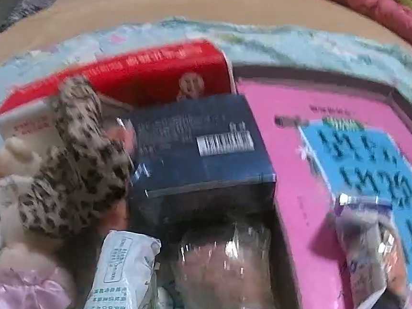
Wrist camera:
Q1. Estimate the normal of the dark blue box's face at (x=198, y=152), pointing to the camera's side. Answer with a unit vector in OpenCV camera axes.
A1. [-0.08, -0.68, -0.72]

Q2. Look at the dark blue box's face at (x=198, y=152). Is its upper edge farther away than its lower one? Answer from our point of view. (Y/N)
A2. Y

